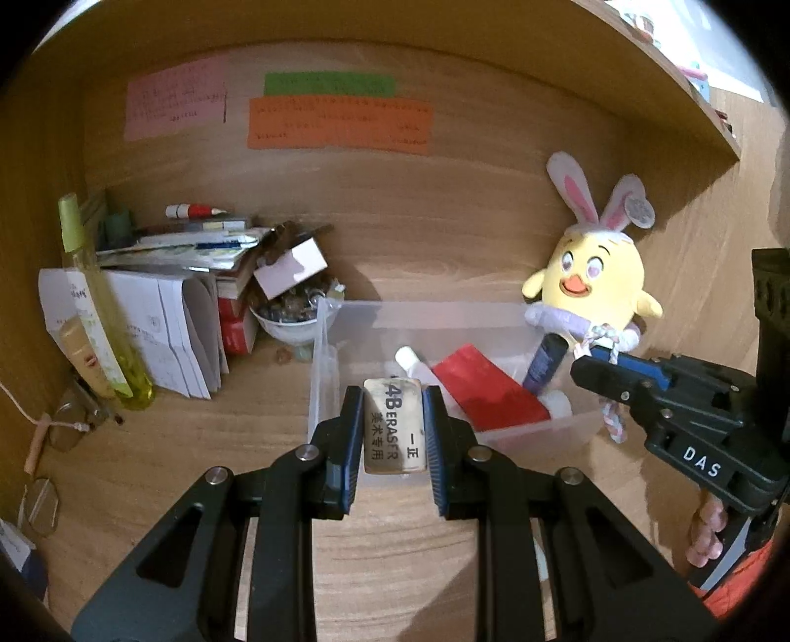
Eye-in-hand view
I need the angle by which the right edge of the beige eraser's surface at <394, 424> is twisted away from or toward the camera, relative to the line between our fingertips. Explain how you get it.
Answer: Normal (right, down, forward): [-0.03, -0.45, -0.89]
Line between the fingertips: [1.00, 0.01, 0.02]
Result: 3° toward the camera
